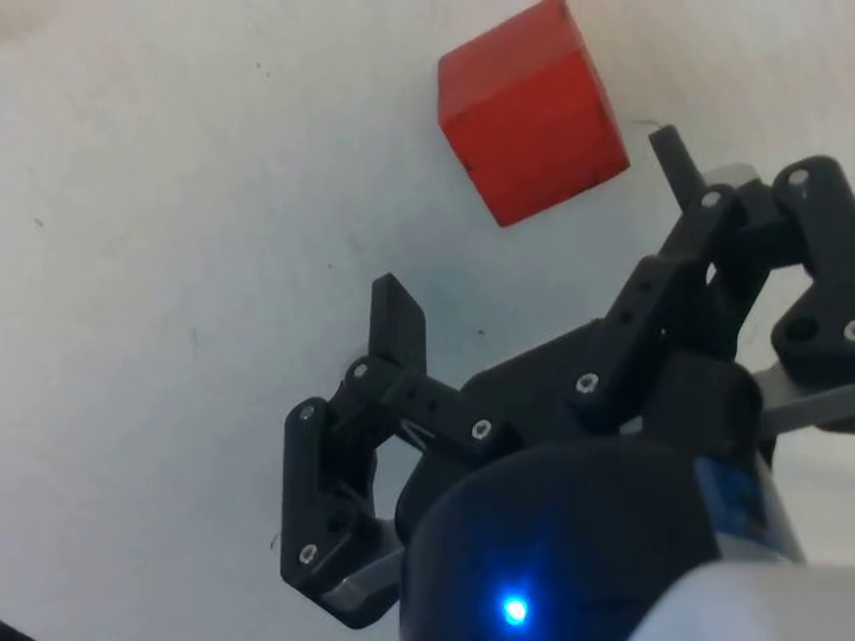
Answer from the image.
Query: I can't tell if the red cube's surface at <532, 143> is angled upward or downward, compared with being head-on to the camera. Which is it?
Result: downward
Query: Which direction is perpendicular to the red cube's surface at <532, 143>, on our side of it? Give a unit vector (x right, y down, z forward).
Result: [-0.05, 0.68, -0.73]
